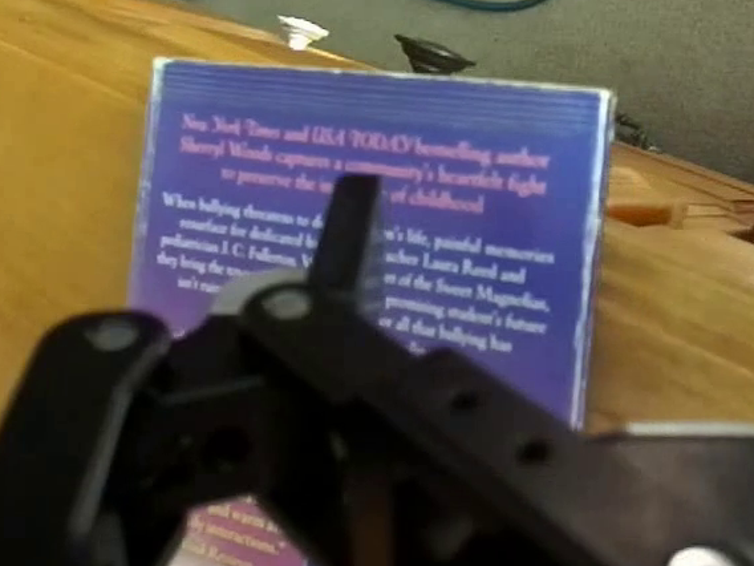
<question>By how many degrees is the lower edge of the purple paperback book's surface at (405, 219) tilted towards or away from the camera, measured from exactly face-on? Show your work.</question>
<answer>Normal (right, down, forward): x=-0.50, y=0.05, z=-0.87
Result: 0°</answer>
